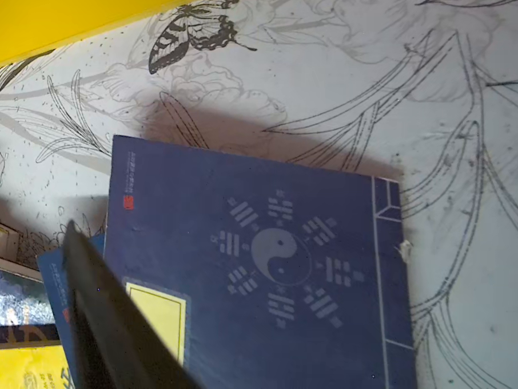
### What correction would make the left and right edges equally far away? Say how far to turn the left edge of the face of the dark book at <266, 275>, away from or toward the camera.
Turn it away from the camera by 9°.

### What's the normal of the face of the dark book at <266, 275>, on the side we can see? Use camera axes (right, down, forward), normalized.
(0.16, 0.00, -0.99)

